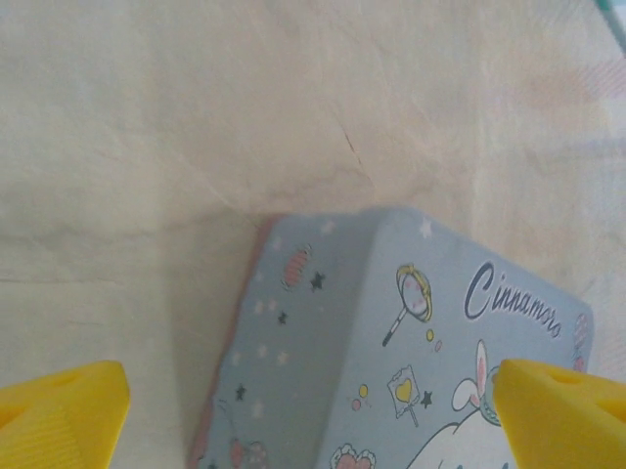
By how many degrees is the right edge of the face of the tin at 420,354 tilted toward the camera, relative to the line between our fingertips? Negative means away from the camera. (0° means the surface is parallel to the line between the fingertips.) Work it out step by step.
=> Normal (right, down, forward): (0.57, 0.06, -0.82)
Line between the fingertips: (1.00, -0.01, 0.01)
Result: -34
